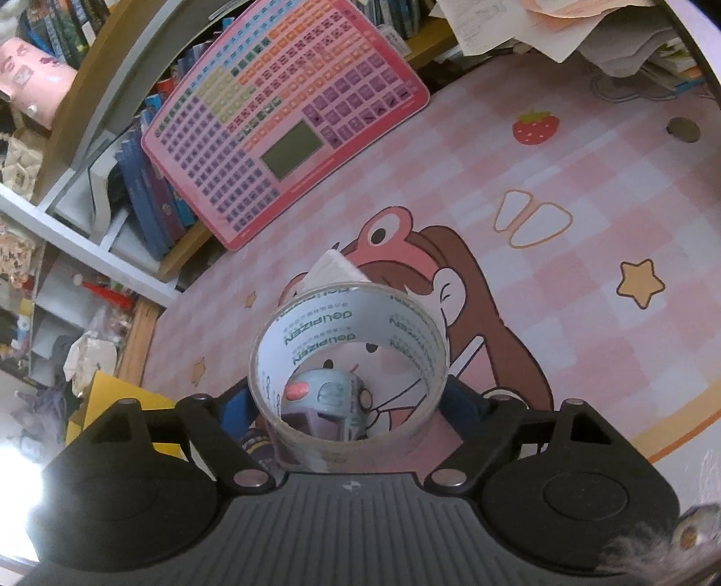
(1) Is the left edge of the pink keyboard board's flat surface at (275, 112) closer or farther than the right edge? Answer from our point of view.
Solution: farther
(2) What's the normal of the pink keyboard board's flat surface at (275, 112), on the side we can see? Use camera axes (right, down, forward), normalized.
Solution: [-0.15, 0.52, -0.84]
